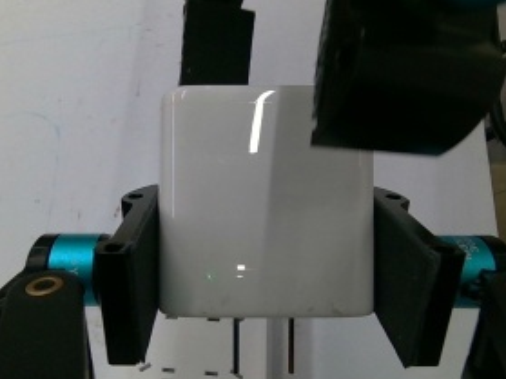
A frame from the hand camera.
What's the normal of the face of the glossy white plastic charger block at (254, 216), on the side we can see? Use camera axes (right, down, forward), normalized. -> [0.03, -0.04, -1.00]
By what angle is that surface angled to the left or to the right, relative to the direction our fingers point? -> left by 3°
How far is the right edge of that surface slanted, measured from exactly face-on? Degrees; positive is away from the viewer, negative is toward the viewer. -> 2
